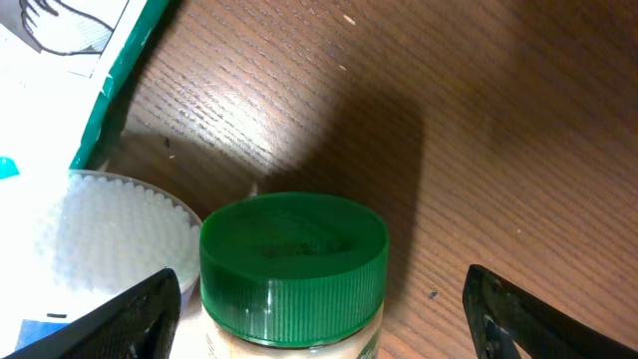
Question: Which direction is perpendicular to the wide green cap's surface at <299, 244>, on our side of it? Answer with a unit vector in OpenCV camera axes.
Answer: [0.07, -0.88, -0.46]

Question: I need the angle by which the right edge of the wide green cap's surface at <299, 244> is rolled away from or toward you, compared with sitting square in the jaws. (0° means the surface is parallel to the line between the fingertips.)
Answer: Away from me by 3 degrees

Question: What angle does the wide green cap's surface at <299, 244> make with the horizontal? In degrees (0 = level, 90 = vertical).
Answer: 81 degrees

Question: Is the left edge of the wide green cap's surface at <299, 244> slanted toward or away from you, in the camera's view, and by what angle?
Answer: Toward me by 3 degrees

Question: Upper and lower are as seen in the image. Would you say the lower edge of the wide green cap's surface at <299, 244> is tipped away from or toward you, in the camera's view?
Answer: Toward me

